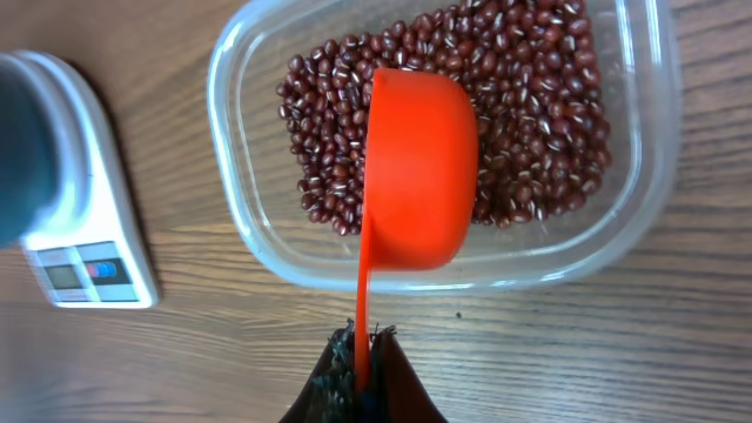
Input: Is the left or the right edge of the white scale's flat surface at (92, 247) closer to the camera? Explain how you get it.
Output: Normal (right, down, forward): x=-0.39, y=0.28, z=-0.88
Result: the right edge
